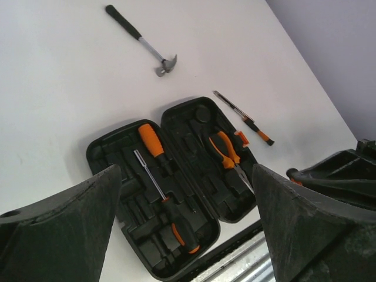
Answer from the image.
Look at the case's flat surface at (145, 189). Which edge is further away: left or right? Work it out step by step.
Normal (right, down, forward): [0.35, -0.38, -0.85]
Result: Right
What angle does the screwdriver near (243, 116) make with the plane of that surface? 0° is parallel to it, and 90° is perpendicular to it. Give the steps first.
Ends: right (272, 144); left (214, 89)
Axis, left to right (right, down, forward): [0.73, 0.69, -0.02]
Other normal: [0.35, -0.38, -0.85]
Result: 0 degrees
